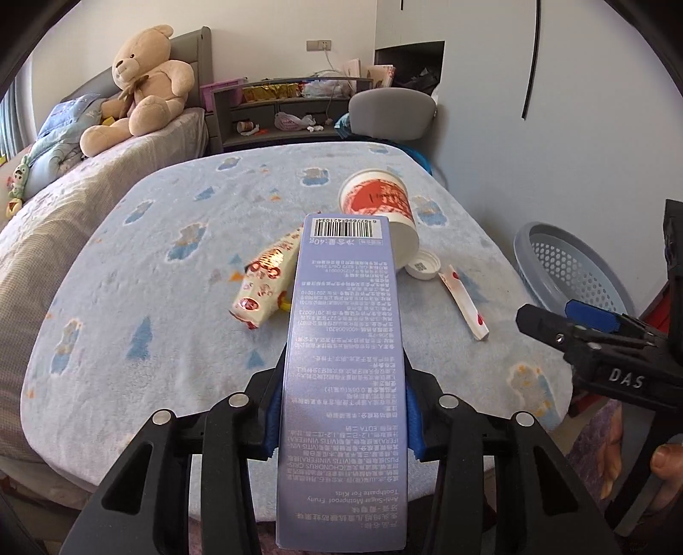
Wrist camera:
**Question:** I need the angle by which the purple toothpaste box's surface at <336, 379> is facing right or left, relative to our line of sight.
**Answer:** Right by 1°

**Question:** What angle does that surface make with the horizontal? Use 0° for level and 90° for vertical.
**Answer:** 9°

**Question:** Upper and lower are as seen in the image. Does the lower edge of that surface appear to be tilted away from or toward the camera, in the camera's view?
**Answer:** Toward the camera

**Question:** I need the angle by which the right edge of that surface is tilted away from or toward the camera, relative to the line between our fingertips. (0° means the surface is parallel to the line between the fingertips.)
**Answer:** Away from the camera by 1°

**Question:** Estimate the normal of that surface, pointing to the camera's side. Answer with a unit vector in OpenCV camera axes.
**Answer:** (0.03, -0.59, -0.81)

